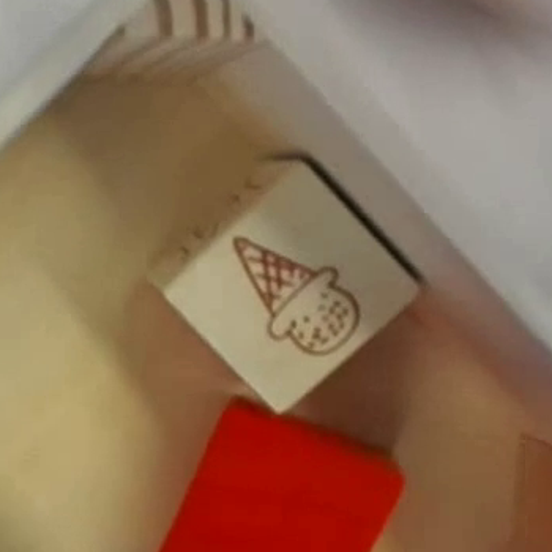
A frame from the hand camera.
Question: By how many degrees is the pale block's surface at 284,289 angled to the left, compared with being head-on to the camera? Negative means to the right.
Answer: -15

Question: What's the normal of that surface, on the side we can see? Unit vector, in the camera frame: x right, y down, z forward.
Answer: x=0.25, y=0.10, z=-0.96

